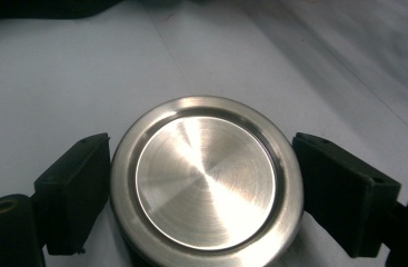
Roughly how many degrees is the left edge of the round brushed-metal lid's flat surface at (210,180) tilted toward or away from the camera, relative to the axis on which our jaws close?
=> 2 deg away from the camera.
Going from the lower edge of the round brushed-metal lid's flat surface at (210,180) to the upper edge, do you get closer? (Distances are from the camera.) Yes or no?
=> No.
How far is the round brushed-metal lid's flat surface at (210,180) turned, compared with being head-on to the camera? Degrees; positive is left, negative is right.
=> -5
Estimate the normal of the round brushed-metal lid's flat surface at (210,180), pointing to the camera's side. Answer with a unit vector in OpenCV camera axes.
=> [0.06, -0.50, -0.86]
